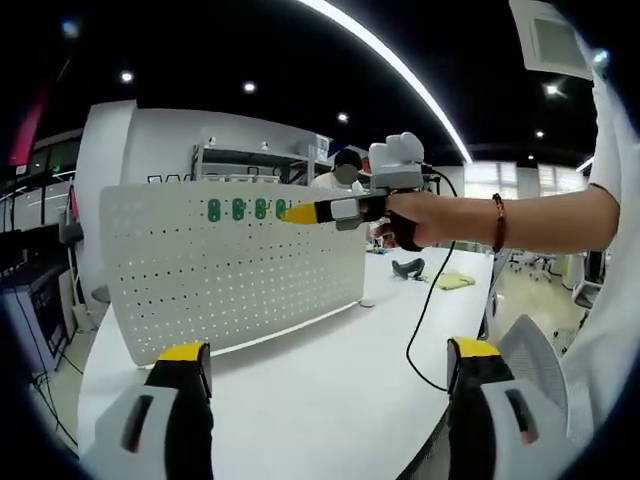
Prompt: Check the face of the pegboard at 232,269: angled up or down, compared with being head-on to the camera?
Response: Down.

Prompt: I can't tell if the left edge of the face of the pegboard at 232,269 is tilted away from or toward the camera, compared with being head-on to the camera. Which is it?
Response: Toward.

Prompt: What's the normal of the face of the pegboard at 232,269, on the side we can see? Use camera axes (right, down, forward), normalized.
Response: x=0.65, y=0.10, z=-0.75

